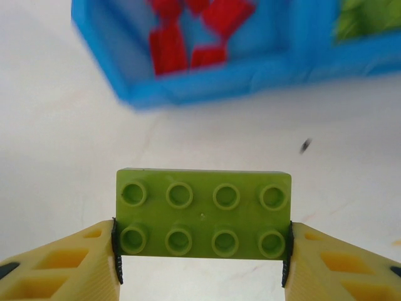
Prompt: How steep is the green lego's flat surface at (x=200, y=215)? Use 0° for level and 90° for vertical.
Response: 14°

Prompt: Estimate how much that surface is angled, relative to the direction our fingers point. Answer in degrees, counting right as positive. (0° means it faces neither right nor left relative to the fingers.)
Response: -3

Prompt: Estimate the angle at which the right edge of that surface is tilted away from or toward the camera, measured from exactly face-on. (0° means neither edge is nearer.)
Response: 3° toward the camera

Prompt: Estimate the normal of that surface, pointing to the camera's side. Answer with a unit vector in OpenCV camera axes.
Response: (-0.05, -0.05, -1.00)

